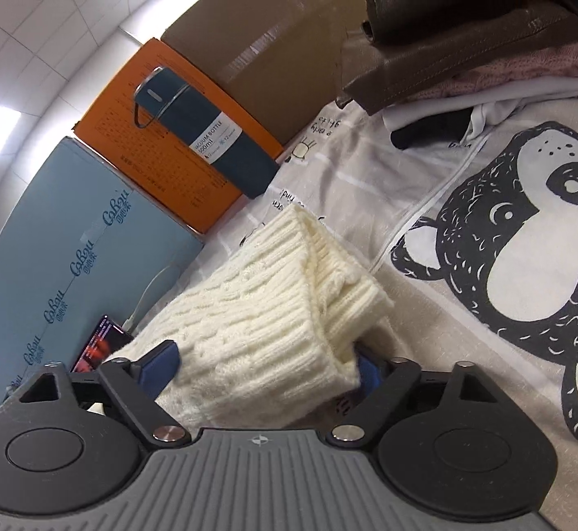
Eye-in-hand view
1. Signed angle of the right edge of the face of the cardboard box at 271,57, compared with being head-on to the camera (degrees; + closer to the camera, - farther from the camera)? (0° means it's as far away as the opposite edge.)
-11
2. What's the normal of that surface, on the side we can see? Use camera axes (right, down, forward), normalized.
(0.24, 0.49, -0.84)
